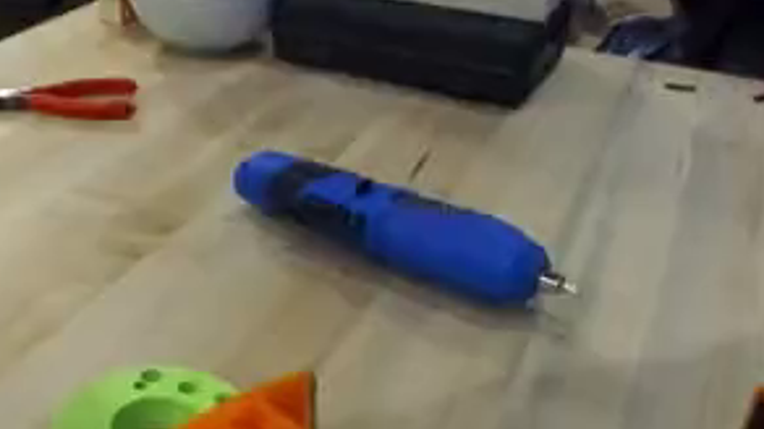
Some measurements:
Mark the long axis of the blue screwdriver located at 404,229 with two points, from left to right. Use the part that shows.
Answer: 237,168 and 574,291
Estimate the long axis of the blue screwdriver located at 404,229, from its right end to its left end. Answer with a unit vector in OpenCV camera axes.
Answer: (-0.83, -0.30, 0.48)
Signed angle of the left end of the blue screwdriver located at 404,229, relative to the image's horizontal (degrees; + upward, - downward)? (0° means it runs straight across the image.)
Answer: 20
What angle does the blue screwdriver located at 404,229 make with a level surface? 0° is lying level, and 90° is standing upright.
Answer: 1°
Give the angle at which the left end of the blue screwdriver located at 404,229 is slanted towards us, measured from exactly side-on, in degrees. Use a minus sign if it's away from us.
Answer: -28
